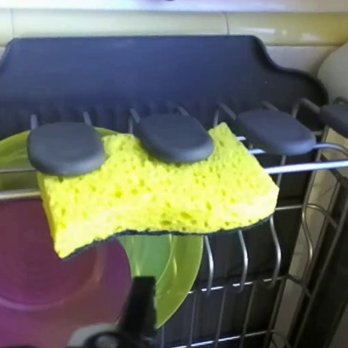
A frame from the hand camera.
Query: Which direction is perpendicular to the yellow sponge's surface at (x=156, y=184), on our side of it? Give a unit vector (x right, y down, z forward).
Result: x=0.05, y=-0.79, z=-0.61
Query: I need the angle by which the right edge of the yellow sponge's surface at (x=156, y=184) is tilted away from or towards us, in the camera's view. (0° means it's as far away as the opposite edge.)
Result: Away from us by 3°
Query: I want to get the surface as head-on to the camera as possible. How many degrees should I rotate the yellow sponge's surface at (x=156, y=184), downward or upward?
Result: Turn it downward by 51°
